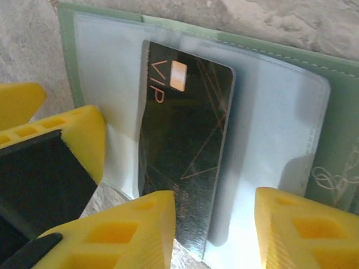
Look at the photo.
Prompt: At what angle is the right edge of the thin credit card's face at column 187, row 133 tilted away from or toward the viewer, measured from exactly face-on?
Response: toward by 44 degrees

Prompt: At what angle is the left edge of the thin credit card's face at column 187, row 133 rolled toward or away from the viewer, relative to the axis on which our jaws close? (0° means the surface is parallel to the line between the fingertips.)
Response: away by 37 degrees

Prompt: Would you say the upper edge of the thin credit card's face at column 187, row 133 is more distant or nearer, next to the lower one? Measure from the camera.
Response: nearer

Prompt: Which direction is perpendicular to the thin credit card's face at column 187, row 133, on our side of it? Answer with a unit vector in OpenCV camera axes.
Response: (-0.69, 0.26, -0.67)

